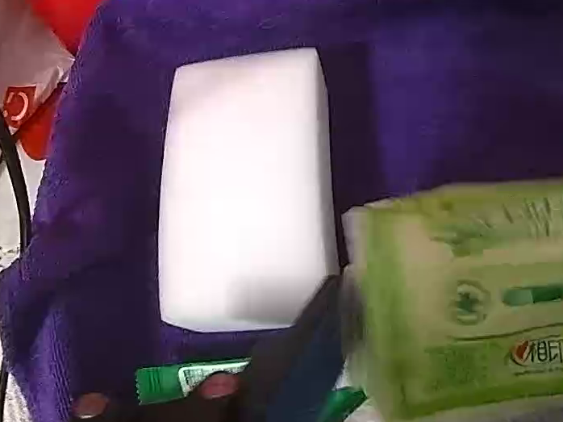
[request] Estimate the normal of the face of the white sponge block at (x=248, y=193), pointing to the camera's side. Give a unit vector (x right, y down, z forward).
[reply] [-0.23, -0.29, -0.93]
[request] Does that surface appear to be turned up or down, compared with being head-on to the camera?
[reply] up
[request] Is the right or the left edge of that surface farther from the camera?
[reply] the left edge
